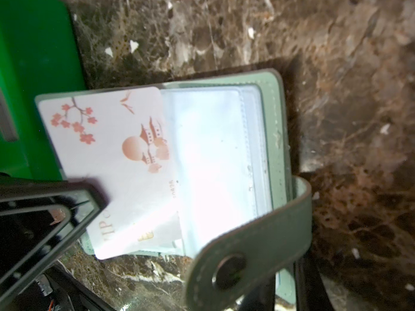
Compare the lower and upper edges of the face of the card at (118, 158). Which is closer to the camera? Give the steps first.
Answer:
Normal (right, down, forward): (-0.28, 0.28, -0.92)
Result: Upper
